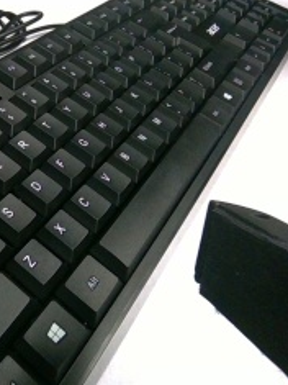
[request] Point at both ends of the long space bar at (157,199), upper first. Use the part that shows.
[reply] (210,121) and (107,269)
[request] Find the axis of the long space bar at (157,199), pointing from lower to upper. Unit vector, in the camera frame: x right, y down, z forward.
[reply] (0.38, -0.55, 0.74)
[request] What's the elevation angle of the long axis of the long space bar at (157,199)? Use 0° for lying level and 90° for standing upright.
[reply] 0 deg
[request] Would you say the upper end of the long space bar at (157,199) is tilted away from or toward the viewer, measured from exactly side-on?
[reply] away
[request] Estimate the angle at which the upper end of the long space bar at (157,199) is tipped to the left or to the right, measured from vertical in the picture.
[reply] right by 35 deg
